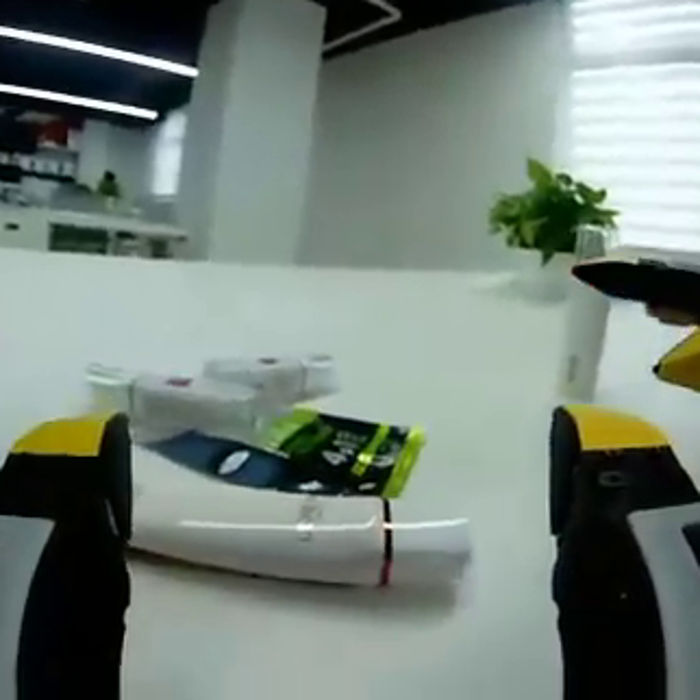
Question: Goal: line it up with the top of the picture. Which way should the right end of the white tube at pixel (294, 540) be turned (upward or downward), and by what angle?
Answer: turn it 8 deg upward

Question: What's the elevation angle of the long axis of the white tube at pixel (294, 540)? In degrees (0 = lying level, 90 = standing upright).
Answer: 4 deg

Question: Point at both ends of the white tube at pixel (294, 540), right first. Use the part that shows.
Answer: (471, 547) and (122, 501)

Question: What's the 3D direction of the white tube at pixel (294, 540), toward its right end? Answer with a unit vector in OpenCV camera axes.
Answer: x=1.00, y=0.07, z=-0.06

